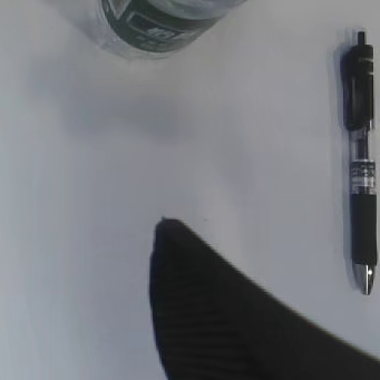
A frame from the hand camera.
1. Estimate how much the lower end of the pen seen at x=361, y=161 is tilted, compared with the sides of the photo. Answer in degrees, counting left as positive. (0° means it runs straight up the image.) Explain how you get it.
Ends: lower x=366, y=294; upper x=356, y=32
Result: -2
